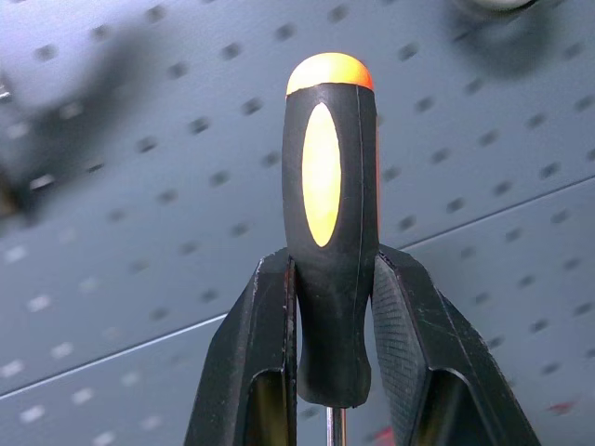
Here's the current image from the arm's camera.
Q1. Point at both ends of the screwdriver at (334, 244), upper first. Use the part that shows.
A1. (335, 52) and (332, 445)

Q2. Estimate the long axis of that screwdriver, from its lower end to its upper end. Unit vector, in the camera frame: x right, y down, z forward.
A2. (0.00, -1.00, -0.10)

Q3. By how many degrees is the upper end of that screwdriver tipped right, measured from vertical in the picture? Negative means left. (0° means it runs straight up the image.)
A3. 0

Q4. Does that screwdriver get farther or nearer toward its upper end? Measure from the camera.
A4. nearer

